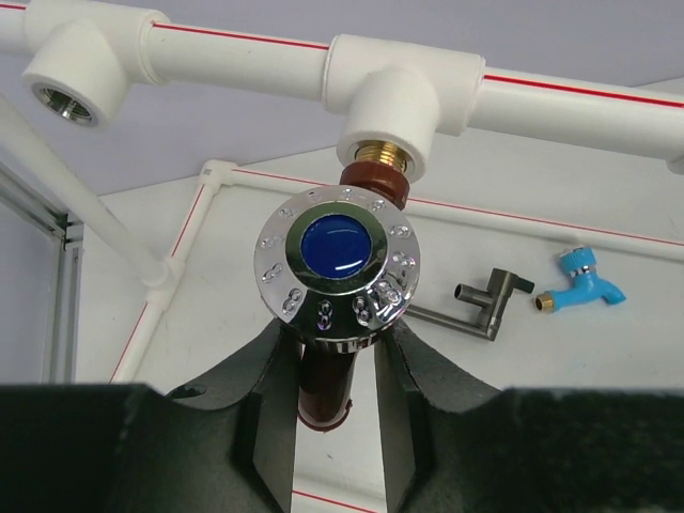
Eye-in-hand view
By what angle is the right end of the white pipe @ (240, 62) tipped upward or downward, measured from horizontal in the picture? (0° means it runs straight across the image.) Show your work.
Ends: right (324, 75); left (147, 48)
Result: down by 8 degrees
